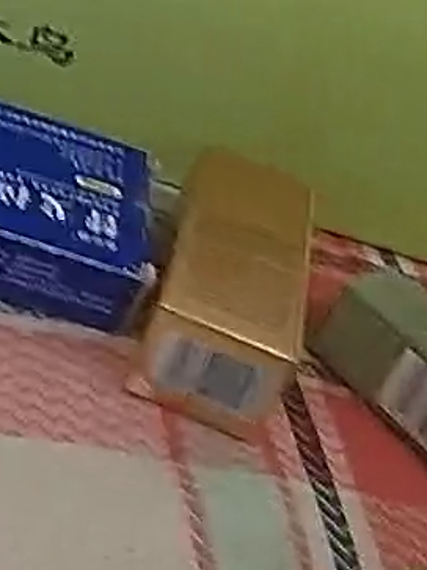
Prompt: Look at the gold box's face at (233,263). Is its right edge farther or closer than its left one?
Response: farther

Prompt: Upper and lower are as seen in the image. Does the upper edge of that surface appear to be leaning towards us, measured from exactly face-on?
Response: no

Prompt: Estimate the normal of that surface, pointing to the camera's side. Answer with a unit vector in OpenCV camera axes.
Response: x=0.36, y=-0.77, z=-0.52

